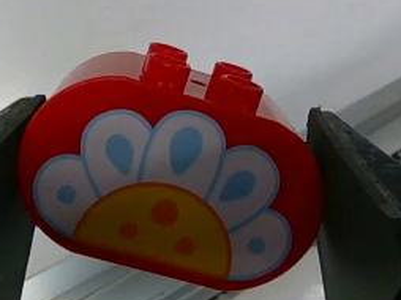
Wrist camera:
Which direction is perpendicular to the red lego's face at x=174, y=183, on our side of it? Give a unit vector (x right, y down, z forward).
[-0.02, 0.43, -0.90]
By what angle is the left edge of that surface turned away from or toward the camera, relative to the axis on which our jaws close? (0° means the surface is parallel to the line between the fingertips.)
Away by 1°
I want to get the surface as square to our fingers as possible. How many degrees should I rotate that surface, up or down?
Turn it down by 34°
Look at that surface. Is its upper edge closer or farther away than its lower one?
Closer
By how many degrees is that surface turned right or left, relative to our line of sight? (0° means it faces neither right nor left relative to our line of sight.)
Left by 4°
